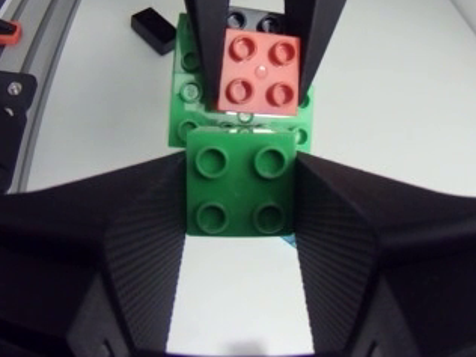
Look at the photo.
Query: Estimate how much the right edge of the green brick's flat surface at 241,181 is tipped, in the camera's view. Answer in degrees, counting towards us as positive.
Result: -3
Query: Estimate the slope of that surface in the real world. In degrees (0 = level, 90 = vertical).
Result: 37 degrees
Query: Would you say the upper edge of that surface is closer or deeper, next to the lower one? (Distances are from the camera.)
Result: closer
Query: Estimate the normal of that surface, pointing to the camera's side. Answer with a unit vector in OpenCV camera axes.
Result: [0.04, 0.18, -0.98]
